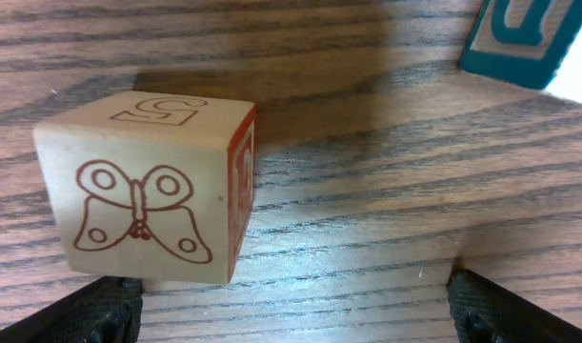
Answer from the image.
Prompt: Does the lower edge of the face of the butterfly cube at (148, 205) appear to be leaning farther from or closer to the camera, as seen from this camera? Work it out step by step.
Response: Normal (right, down, forward): [-0.04, 0.40, -0.91]
Result: farther from the camera

